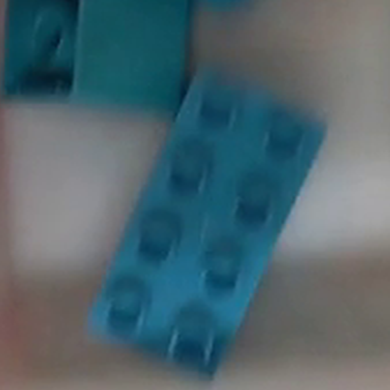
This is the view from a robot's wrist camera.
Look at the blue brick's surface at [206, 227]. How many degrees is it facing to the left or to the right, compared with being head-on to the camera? Left by 1 degree.
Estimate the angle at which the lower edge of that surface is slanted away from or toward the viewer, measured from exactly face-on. Away by 5 degrees.
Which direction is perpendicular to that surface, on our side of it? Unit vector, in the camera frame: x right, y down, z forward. (-0.03, 0.05, -1.00)
